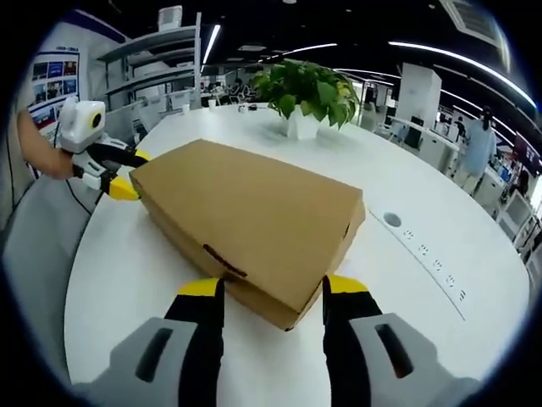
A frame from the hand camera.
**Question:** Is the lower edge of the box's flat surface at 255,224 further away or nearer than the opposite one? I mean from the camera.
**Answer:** nearer

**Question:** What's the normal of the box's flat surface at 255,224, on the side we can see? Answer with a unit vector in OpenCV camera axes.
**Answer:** (0.01, -0.77, -0.63)

